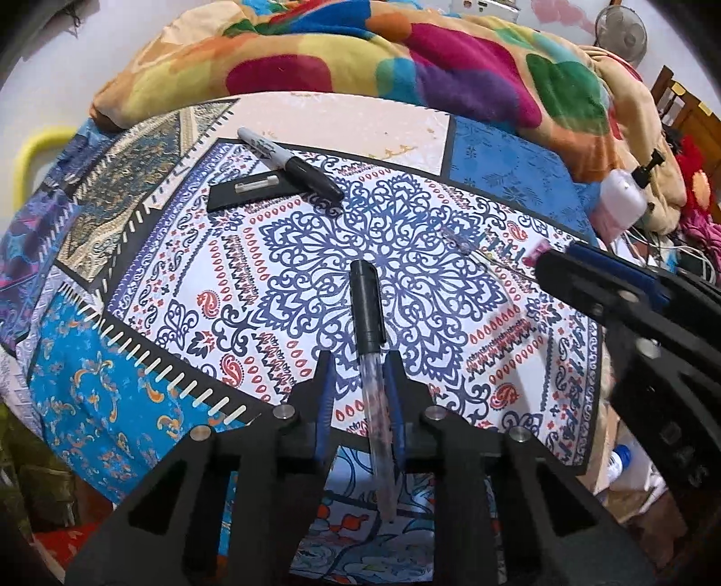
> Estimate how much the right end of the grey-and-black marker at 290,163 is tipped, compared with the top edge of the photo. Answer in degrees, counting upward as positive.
-34
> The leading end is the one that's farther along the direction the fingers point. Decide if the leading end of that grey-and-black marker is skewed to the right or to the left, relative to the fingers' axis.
Left
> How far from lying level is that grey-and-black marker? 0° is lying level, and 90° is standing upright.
0 degrees
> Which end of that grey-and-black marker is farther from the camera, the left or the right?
Left
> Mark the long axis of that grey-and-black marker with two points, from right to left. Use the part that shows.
341,200 and 238,129
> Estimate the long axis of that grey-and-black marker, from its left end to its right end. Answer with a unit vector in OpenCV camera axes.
[0.71, 0.65, -0.26]
